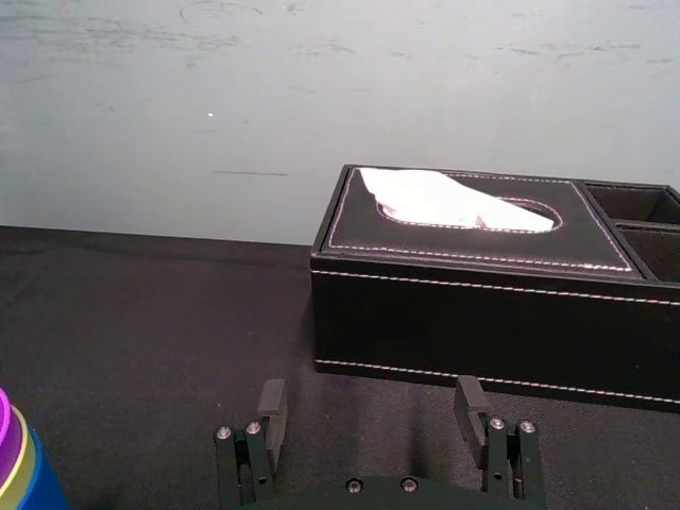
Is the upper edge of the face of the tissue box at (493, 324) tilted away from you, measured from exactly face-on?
No.
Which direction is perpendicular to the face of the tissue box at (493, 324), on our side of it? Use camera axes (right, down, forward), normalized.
x=-0.16, y=0.57, z=-0.81
